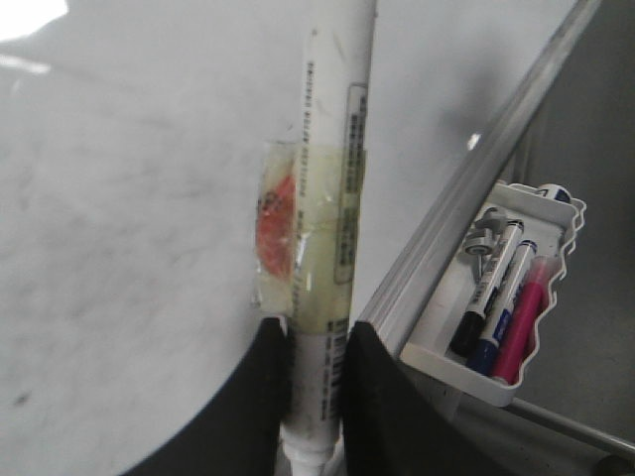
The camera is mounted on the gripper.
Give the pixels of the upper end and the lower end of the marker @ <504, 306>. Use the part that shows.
<530, 240> and <478, 372>
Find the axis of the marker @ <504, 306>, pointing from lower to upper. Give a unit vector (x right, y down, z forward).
x=0.51, y=-0.62, z=0.59
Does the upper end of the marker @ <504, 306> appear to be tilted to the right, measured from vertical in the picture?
Yes.
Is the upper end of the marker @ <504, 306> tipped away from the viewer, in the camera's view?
Yes.
